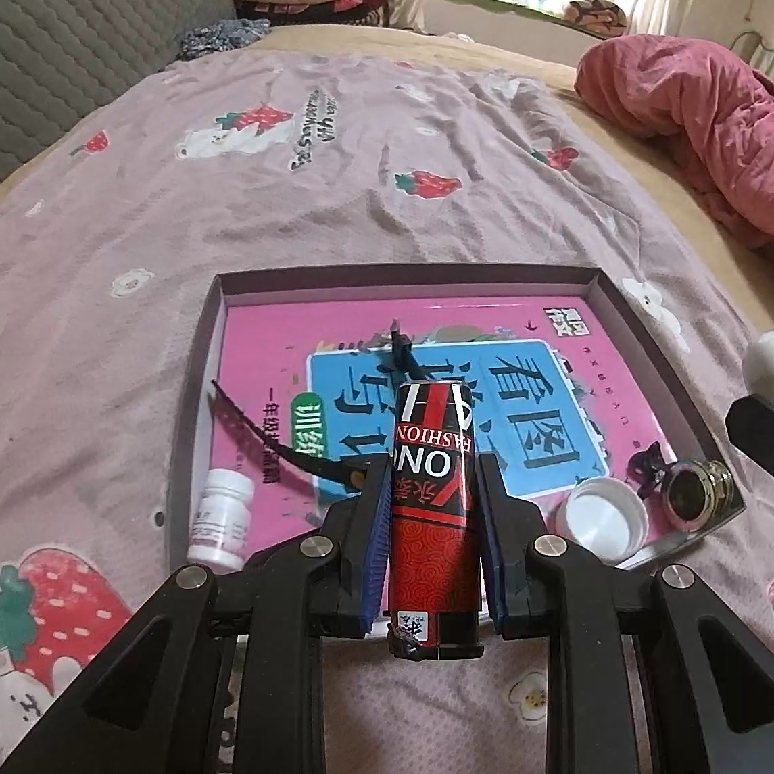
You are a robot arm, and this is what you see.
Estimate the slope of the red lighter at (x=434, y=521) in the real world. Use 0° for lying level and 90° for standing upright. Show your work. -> Ends: lower (x=436, y=660); upper (x=432, y=381)
Axis, upper to lower (right, down, forward): [-0.05, 0.87, -0.50]
Up: [0.11, -0.55, -0.83]
Result: 4 deg
